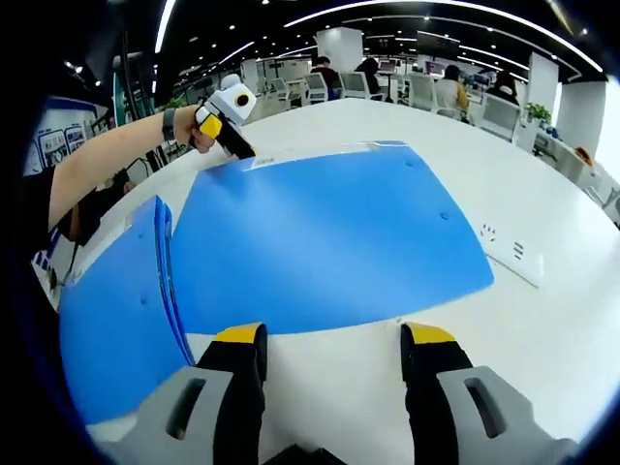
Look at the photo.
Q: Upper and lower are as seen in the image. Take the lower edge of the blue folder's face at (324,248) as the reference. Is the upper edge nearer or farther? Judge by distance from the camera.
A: Farther
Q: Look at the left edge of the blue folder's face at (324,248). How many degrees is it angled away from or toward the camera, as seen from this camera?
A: Away by 7 degrees
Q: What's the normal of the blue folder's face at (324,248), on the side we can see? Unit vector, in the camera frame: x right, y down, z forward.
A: [-0.14, -0.68, -0.72]
